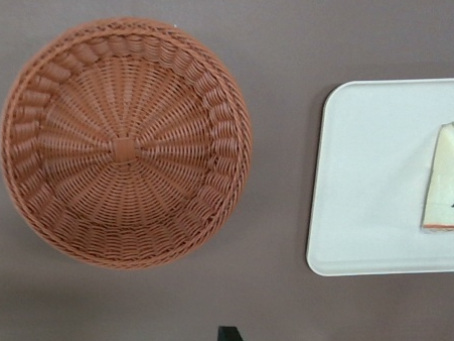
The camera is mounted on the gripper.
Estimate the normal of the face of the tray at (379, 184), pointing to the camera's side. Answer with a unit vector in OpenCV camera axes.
[0.24, 0.23, -0.94]

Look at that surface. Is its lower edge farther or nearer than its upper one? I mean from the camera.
Farther

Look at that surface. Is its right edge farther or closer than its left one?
Farther

